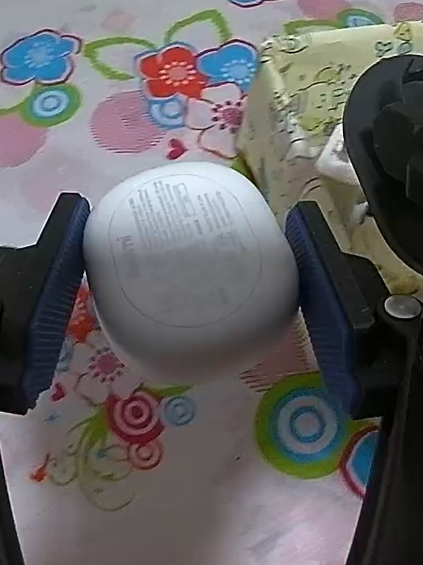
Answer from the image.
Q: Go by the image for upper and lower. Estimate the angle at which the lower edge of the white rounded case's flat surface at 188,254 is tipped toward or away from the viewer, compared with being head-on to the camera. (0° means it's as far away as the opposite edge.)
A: 24° toward.
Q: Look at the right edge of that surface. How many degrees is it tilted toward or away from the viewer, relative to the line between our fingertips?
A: 5° toward.
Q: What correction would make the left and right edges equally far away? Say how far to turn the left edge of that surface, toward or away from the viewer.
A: Turn it 4° toward the viewer.
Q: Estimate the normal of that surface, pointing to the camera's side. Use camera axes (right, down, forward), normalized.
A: x=-0.02, y=-0.36, z=-0.93
